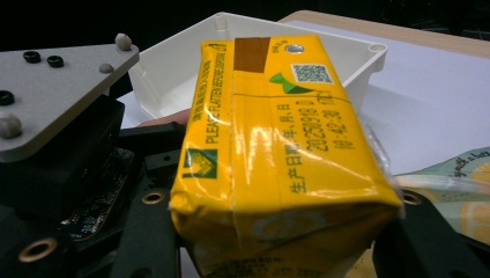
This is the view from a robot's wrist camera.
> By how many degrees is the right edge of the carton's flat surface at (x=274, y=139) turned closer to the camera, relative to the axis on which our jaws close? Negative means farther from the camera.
1
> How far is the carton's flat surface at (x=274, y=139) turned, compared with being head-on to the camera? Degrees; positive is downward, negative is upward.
-38
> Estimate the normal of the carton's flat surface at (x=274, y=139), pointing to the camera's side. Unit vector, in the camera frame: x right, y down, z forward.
x=-0.02, y=-0.61, z=-0.79
